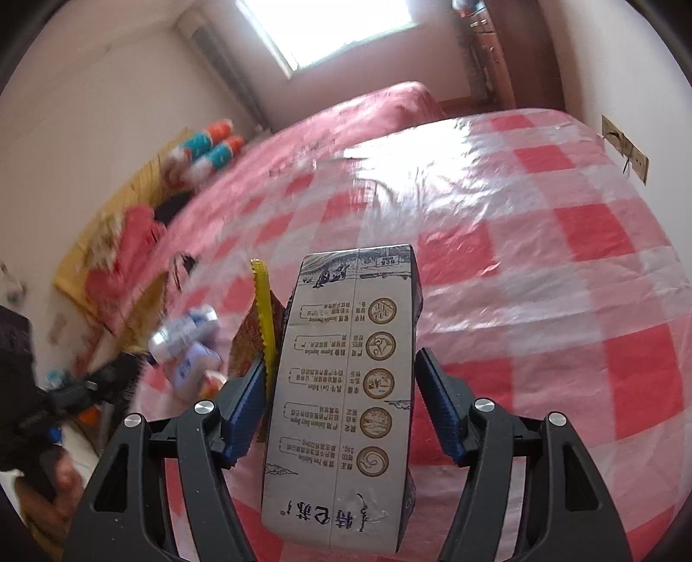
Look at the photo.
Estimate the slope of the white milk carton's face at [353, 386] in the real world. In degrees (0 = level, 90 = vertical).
11°.
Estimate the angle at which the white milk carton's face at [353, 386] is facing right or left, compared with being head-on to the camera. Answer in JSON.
{"direction": "left", "degrees": 17}
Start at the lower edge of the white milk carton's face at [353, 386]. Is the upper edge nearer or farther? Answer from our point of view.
Farther.
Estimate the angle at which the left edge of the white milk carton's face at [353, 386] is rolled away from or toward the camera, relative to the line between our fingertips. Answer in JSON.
{"direction": "away", "degrees": 18}
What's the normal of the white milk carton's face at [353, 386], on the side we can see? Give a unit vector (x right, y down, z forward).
(-0.32, -0.55, -0.78)
